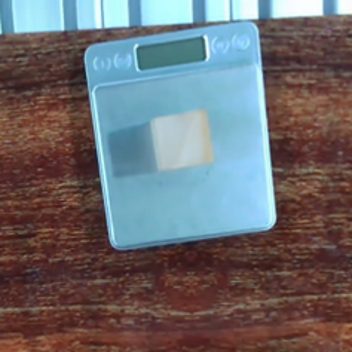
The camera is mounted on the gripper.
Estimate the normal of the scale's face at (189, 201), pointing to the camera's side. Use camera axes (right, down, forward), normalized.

x=0.09, y=-0.02, z=-1.00

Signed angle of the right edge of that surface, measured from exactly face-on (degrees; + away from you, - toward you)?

6

